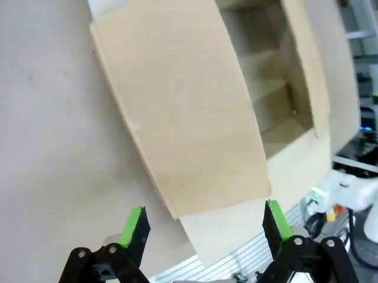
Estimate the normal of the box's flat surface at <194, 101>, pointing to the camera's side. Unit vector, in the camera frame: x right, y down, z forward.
(-0.14, 0.35, -0.93)
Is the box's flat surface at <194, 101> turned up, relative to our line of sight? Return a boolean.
false
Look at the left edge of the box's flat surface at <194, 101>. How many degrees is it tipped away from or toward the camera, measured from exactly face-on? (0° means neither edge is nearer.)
7 degrees away
